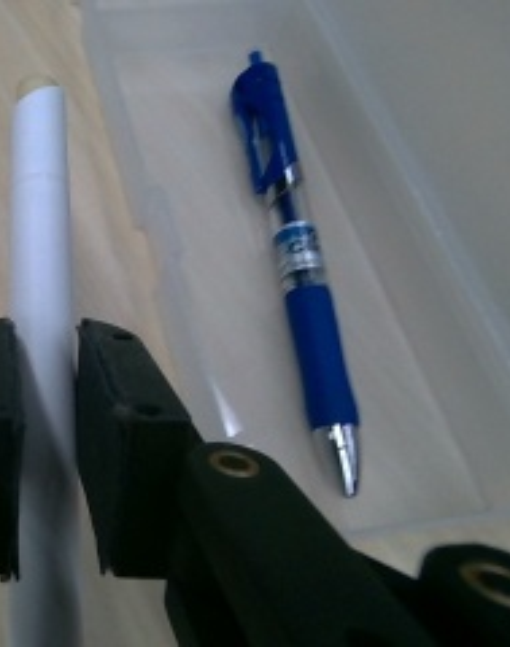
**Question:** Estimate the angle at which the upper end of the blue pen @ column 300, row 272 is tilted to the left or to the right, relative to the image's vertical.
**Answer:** 14° left

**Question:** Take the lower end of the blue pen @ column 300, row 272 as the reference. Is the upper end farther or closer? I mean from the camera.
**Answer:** farther

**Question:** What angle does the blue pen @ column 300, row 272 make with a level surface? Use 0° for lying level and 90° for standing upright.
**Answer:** 1°

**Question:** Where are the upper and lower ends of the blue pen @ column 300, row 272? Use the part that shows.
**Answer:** column 246, row 55 and column 354, row 494

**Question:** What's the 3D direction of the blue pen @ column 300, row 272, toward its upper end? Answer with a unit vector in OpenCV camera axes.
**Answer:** [-0.16, -0.90, 0.41]

